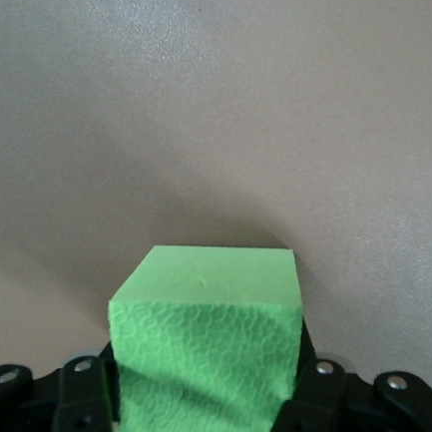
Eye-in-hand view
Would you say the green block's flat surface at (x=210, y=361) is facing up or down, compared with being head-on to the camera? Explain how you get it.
Normal (right, down, forward): [-0.08, 0.20, -0.98]
Result: down

